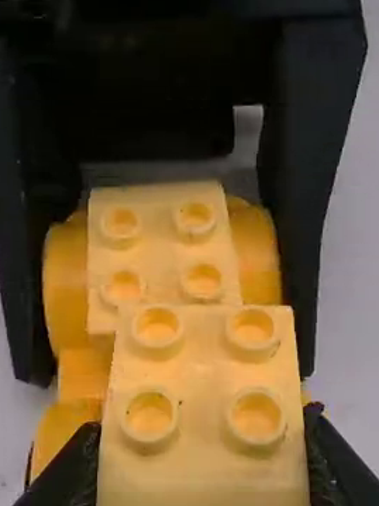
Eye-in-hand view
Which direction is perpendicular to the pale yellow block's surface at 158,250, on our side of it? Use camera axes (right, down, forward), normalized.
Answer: [-0.04, -0.52, -0.85]
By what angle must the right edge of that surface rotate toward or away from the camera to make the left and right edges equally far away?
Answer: turn it 6° away from the camera
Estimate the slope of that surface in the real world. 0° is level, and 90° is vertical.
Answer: 4°
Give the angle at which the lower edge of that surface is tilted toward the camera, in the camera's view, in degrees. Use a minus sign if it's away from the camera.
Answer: 32
